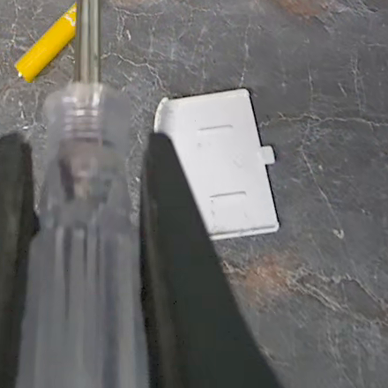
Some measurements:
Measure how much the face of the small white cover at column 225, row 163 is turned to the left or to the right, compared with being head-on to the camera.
5° to the right
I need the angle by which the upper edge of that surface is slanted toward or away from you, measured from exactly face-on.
5° away from me
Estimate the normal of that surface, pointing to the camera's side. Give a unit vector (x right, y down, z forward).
[0.04, -0.05, -1.00]
